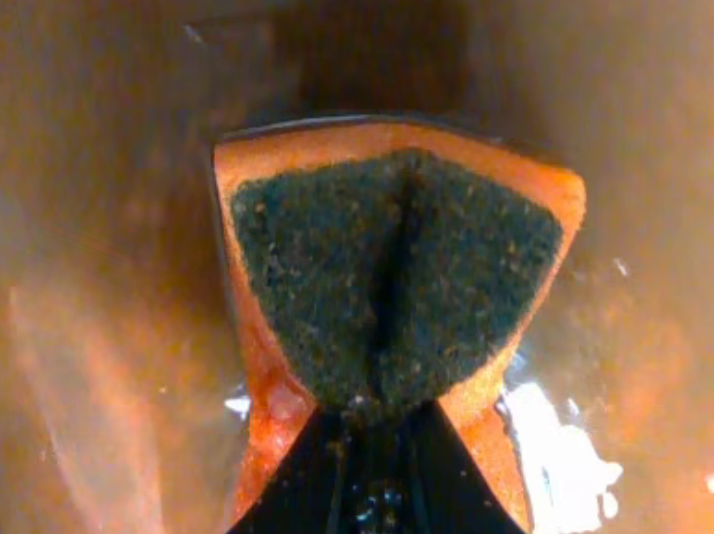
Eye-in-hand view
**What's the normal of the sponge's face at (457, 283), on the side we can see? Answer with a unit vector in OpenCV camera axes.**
x=-0.04, y=0.17, z=-0.98

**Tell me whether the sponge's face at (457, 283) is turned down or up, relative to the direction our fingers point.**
Up.

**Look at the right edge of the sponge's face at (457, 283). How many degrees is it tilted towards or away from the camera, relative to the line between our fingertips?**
0°.

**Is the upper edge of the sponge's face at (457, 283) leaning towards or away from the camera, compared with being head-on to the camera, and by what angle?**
Towards by 12°.

